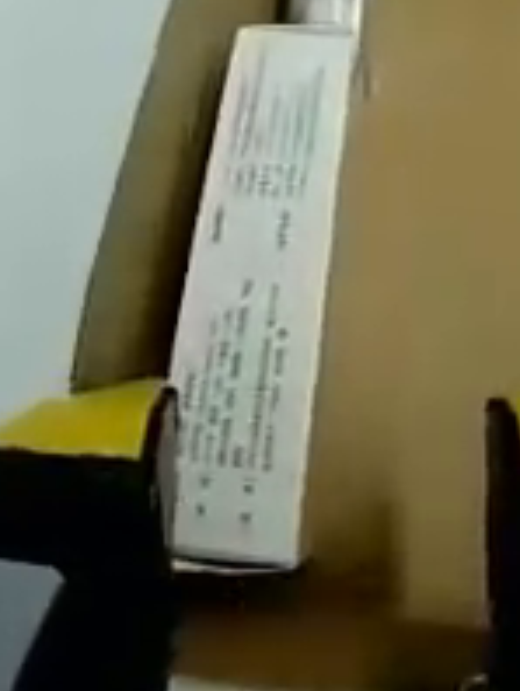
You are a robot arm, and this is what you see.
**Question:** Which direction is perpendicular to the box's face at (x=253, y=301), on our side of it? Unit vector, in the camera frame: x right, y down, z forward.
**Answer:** (-0.09, -0.24, -0.97)

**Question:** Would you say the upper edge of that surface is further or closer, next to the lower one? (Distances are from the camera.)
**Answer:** Further

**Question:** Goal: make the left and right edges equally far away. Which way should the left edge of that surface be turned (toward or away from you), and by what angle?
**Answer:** Turn it toward me by 6°

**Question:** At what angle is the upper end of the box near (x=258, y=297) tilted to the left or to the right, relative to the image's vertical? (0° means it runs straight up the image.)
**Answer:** Right by 7°

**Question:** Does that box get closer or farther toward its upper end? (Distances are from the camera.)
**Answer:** Farther

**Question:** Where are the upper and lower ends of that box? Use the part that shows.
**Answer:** (x=292, y=25) and (x=228, y=566)

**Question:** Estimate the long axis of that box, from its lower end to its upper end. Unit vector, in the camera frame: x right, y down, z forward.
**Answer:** (0.11, -0.97, 0.22)

